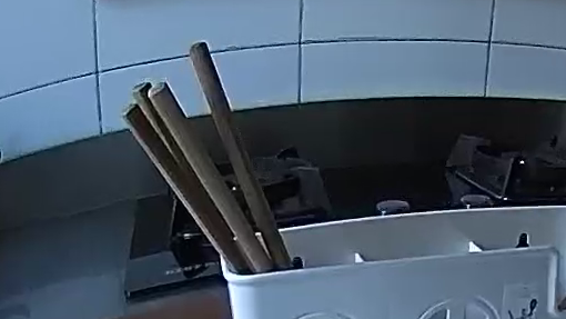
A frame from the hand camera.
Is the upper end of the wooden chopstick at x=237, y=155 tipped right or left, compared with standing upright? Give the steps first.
Ends: upper x=194, y=43; lower x=283, y=268
Axis, lower to upper (right, down, forward): (-0.36, -0.92, -0.16)
Up: (-0.07, -0.98, -0.18)
Result: left
